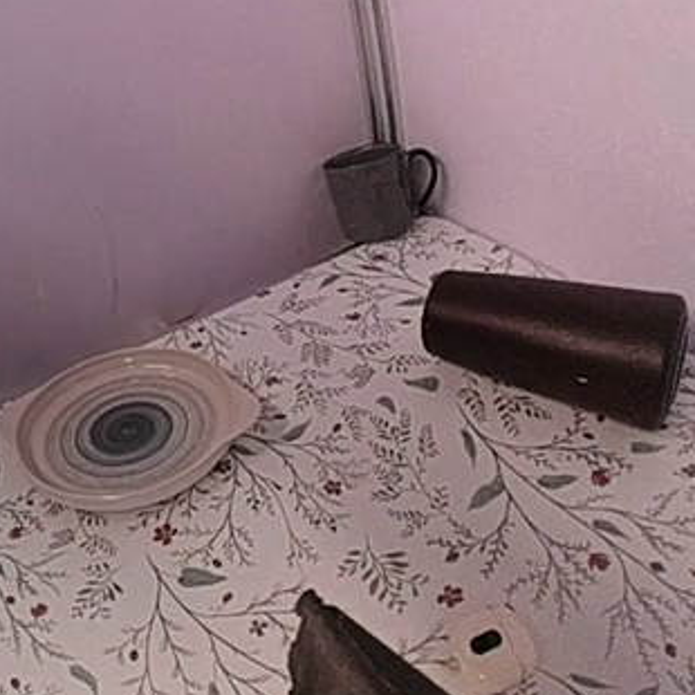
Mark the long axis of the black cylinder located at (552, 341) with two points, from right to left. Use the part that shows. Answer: (679, 377) and (424, 308)
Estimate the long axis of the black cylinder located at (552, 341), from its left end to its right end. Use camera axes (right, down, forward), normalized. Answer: (0.81, 0.25, -0.53)
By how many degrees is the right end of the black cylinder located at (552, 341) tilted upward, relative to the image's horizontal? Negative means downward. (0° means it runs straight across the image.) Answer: -15
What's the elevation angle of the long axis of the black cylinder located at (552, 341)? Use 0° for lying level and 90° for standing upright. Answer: 5°
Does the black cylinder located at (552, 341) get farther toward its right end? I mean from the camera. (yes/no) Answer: no
